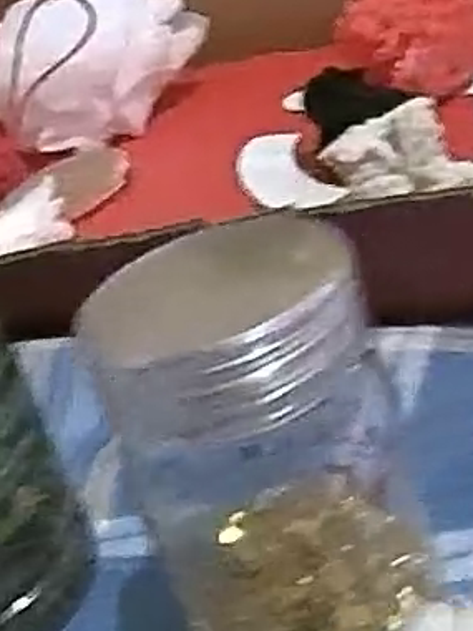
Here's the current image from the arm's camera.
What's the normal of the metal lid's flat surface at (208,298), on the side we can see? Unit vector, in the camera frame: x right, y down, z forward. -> [-0.29, -0.83, -0.48]
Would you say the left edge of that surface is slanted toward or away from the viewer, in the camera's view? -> away from the viewer
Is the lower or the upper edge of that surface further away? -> the upper edge
